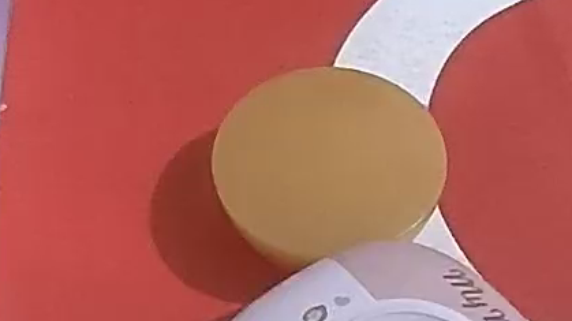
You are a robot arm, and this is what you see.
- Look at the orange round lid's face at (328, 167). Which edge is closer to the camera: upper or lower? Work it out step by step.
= Normal (right, down, forward): x=-0.01, y=-0.56, z=-0.83
Result: Lower.
